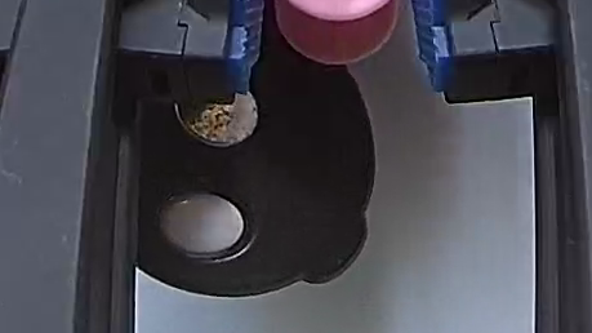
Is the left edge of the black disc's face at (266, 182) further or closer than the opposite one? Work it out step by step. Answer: Normal (right, down, forward): x=0.44, y=-0.03, z=-0.90
Result: Closer
